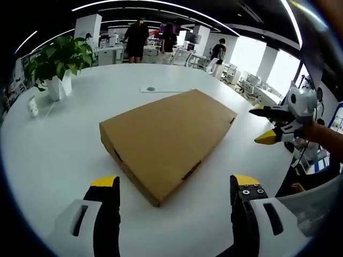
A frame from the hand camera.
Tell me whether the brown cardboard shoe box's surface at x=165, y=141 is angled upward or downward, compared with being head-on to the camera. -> Up
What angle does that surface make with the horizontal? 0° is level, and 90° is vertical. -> 1°
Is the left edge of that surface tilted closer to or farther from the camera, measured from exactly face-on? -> Closer
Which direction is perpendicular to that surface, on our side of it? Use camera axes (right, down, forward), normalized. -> x=0.18, y=-0.71, z=-0.68
